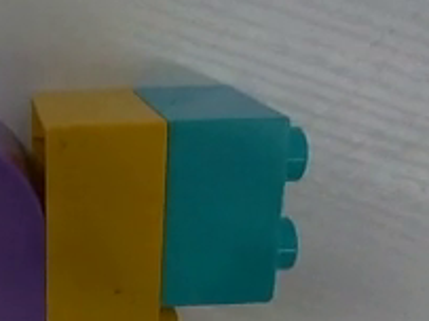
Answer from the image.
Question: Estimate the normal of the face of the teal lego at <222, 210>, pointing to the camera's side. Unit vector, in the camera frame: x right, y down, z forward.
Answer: x=0.28, y=0.23, z=-0.93

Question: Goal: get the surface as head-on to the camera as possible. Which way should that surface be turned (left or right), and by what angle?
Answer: Turn it left by 18 degrees

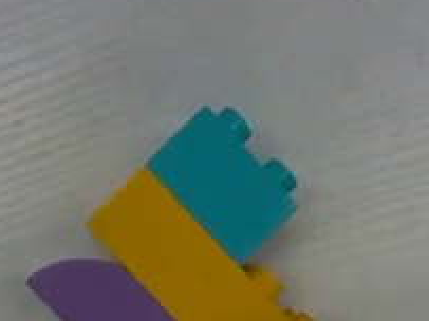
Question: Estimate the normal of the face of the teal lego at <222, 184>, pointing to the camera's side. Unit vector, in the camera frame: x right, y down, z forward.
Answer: x=0.14, y=-0.11, z=-0.98

